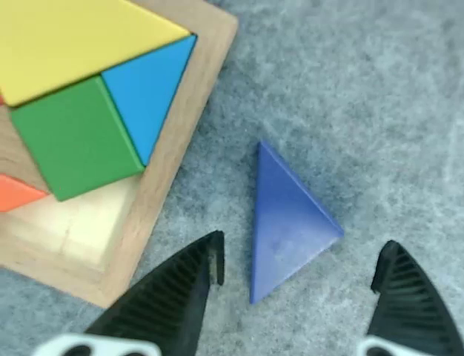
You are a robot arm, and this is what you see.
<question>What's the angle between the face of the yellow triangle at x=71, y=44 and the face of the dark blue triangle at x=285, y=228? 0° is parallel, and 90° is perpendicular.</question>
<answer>2 degrees</answer>
